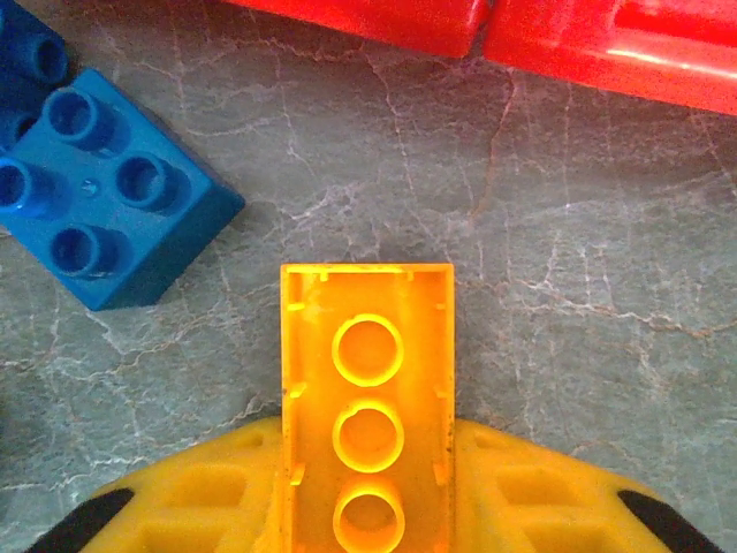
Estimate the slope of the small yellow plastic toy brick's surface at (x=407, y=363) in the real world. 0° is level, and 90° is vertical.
1°.
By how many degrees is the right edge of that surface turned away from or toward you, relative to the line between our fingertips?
Toward by 1°.
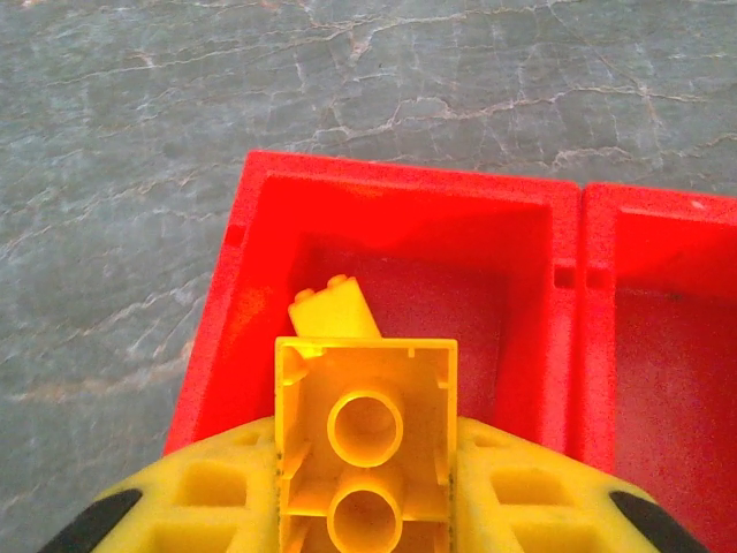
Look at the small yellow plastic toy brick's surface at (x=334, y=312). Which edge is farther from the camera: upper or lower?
Upper.
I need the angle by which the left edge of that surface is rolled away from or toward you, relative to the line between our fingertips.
0°.
